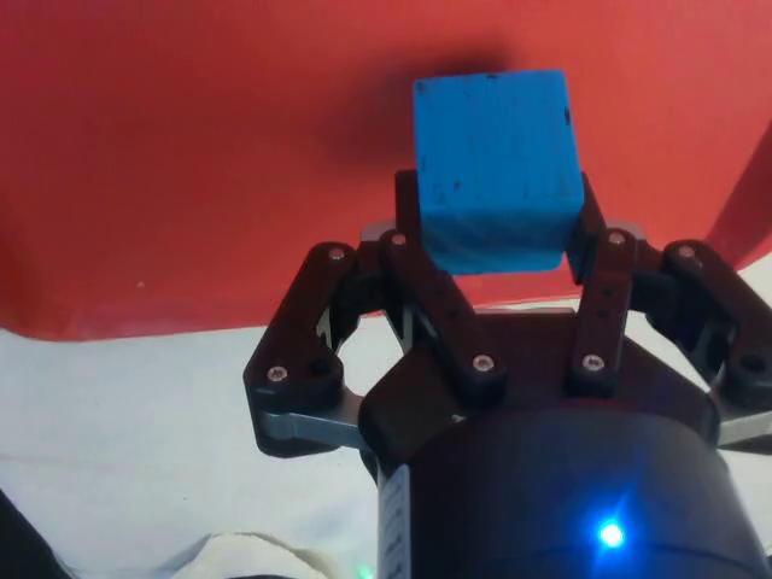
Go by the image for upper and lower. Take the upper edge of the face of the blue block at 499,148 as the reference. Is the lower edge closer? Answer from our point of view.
yes

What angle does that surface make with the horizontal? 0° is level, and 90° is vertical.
87 deg

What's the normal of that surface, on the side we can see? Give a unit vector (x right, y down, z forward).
x=-0.13, y=-0.53, z=-0.84

